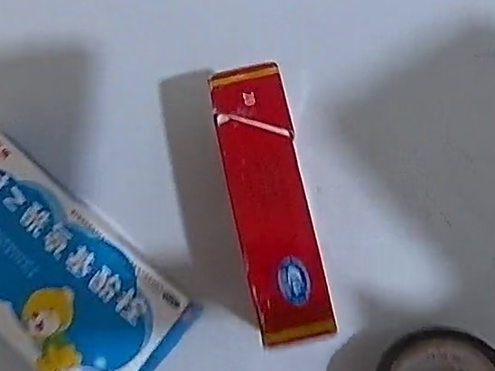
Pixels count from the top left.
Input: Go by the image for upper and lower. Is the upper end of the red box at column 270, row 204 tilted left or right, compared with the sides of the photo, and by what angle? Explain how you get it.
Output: Ends: upper column 244, row 67; lower column 297, row 341
Result: Left by 11°.
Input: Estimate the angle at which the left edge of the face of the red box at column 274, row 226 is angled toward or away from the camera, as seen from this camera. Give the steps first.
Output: Normal (right, down, forward): x=0.08, y=-0.16, z=-0.98
Result: Toward the camera by 7°.
